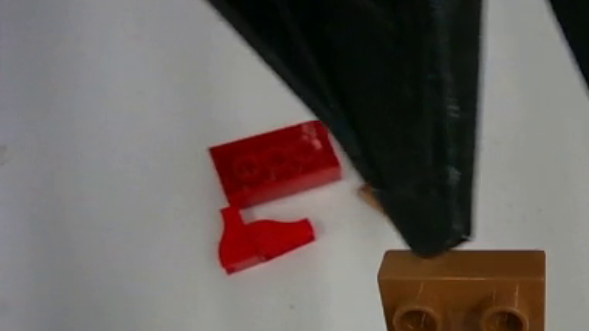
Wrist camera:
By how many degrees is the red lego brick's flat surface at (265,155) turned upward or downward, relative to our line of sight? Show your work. Normal (right, down, forward): x=-0.02, y=-0.35, z=-0.94
Result: 21 degrees upward
